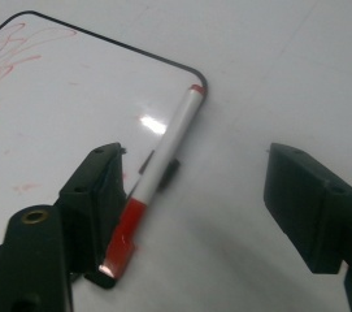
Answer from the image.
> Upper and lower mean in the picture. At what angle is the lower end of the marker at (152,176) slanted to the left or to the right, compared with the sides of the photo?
Left by 27°.
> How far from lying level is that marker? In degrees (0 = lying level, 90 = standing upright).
0°.
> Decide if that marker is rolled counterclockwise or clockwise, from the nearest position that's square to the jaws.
CW.
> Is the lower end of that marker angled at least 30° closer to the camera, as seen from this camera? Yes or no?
No.
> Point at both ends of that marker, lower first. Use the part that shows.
(104,274) and (198,85)
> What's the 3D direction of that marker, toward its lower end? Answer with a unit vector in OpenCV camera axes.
x=-0.40, y=0.83, z=-0.39
